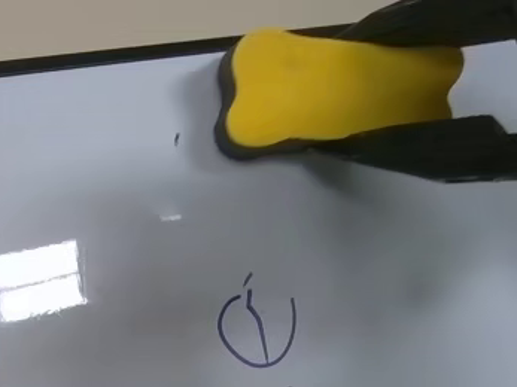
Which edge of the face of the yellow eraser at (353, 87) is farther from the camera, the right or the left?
right
